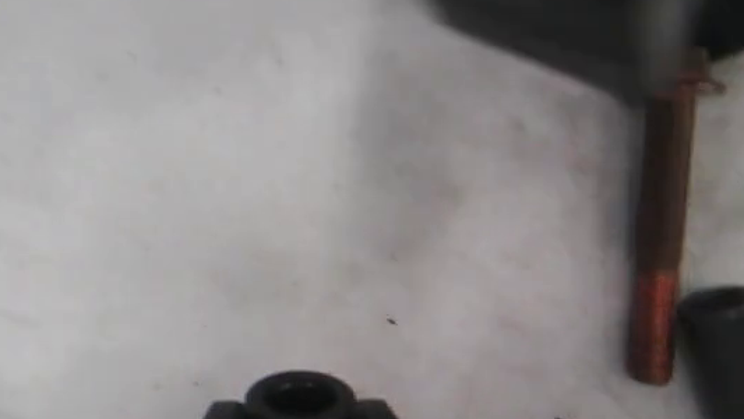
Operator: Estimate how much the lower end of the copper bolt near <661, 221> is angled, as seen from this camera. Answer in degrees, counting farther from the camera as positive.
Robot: 6
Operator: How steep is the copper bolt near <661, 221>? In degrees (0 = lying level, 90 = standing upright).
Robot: 2°
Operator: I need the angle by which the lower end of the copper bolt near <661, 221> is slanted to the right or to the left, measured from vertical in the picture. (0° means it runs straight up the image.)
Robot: 4° to the left
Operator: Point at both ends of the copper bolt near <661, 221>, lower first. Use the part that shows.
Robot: <648, 383> and <674, 51>
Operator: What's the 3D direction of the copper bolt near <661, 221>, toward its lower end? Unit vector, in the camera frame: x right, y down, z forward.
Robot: x=0.00, y=1.00, z=0.09
